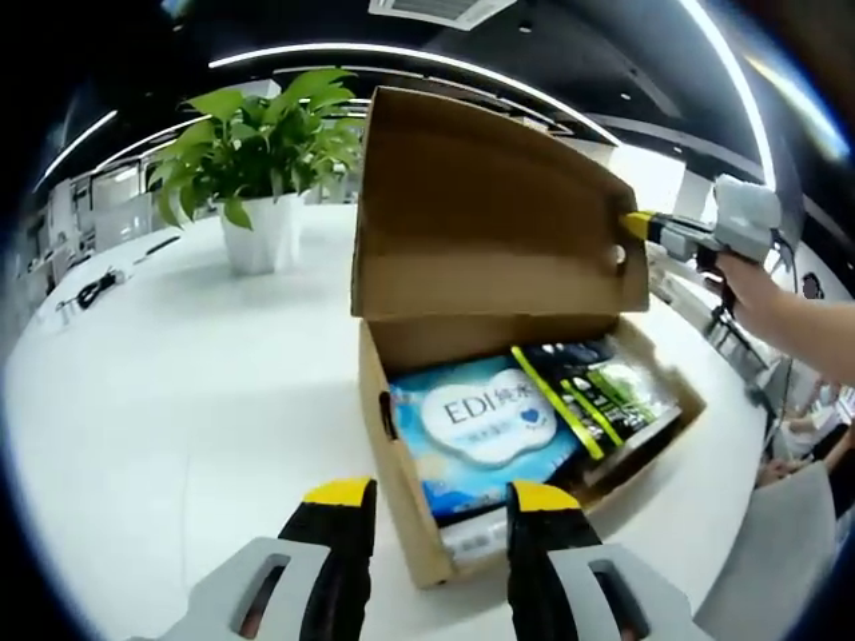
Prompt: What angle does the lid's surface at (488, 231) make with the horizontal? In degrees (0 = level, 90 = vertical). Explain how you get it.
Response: Normal (right, down, forward): (0.34, 0.18, -0.92)
Up: (0.16, -0.82, -0.54)
Result: 66 deg

